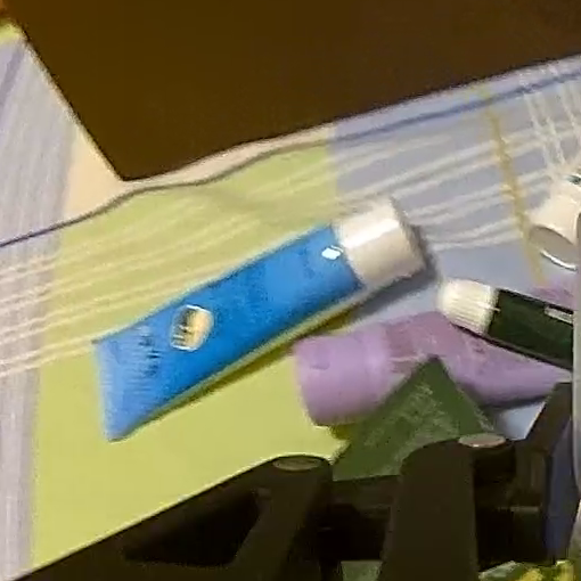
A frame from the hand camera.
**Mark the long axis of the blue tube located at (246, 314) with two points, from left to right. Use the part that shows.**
(89, 403) and (406, 227)

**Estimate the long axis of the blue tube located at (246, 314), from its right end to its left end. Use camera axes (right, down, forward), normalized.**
(-0.83, 0.44, 0.34)

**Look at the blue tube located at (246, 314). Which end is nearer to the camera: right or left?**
Right

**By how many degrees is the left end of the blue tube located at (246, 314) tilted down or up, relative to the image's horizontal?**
Down by 29 degrees

